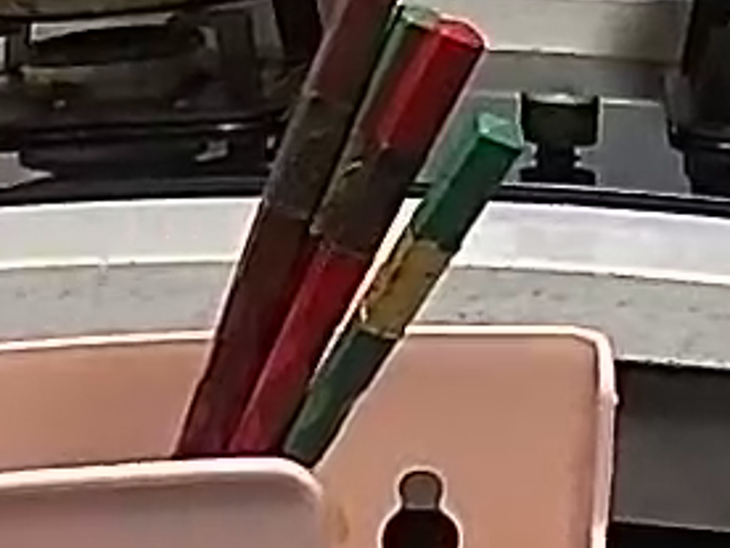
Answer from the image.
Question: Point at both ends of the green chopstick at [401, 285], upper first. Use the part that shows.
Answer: [513, 115] and [292, 459]

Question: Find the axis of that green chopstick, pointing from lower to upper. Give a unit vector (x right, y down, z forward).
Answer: [0.41, -0.71, -0.57]

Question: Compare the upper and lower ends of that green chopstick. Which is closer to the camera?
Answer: Upper

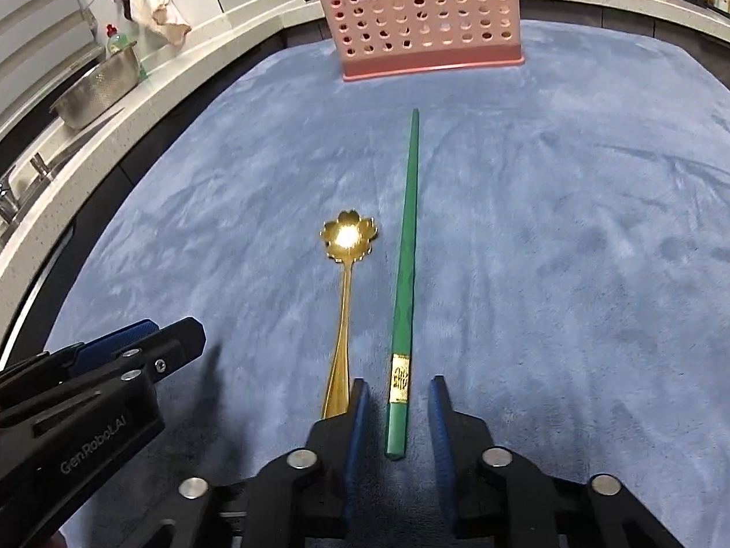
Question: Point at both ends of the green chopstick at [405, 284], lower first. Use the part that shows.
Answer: [394, 460] and [415, 109]

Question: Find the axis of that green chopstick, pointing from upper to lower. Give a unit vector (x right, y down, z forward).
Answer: [-0.11, 0.79, -0.61]

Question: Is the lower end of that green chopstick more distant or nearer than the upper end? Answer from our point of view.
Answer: Nearer

